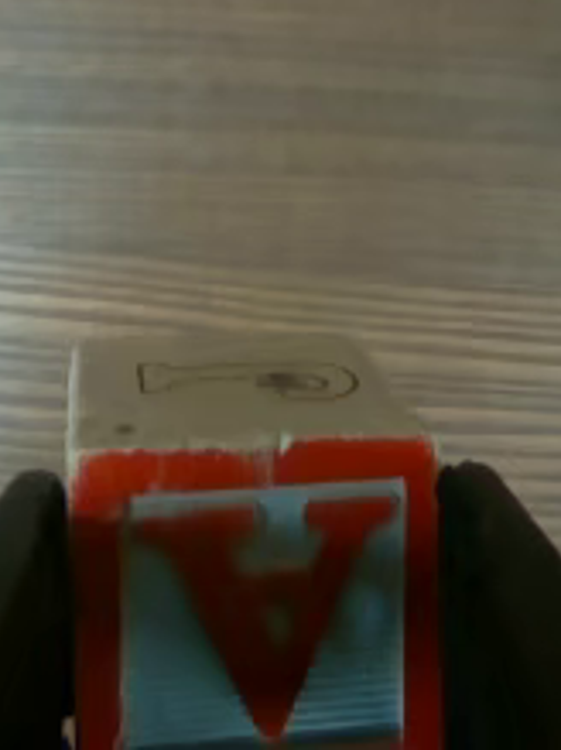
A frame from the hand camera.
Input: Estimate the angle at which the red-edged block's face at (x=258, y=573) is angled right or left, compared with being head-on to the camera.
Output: right by 6°
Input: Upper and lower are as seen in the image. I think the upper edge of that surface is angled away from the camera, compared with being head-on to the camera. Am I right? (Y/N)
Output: N
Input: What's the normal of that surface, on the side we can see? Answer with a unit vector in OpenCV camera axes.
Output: [0.11, 0.33, -0.94]
